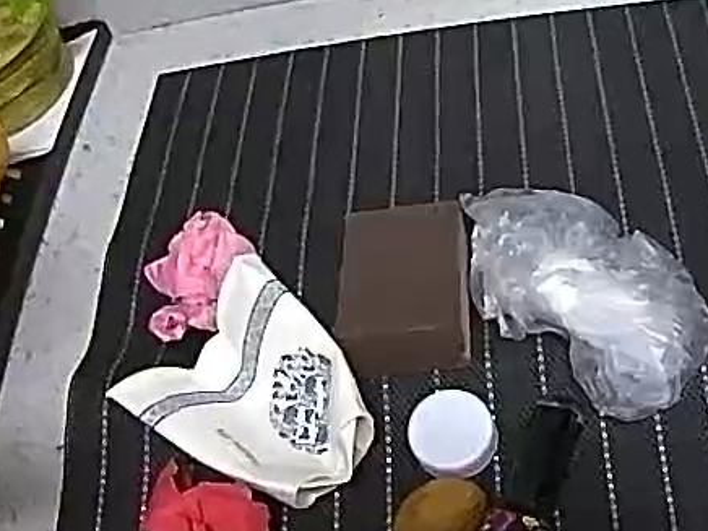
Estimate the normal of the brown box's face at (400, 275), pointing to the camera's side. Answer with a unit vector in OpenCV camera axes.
[-0.24, -0.69, -0.68]
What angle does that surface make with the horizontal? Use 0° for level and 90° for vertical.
6 degrees.
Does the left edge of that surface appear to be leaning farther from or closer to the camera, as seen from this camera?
Farther from the camera.
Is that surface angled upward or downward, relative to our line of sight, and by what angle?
Upward by 44 degrees.
